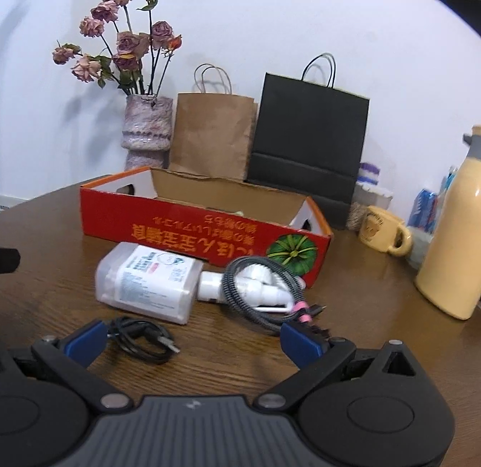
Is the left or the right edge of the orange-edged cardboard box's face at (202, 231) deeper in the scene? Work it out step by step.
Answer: Normal (right, down, forward): x=-0.13, y=0.38, z=-0.91
Result: left
